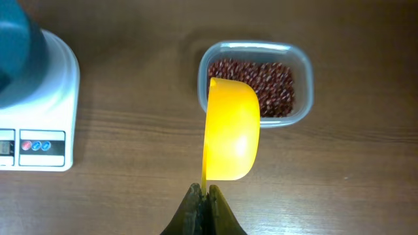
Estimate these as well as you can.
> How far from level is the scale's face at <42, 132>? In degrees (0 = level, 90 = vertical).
7°
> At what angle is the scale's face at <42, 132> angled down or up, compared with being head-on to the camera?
3° down
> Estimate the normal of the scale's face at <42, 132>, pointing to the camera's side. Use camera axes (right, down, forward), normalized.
[0.07, -0.01, -1.00]
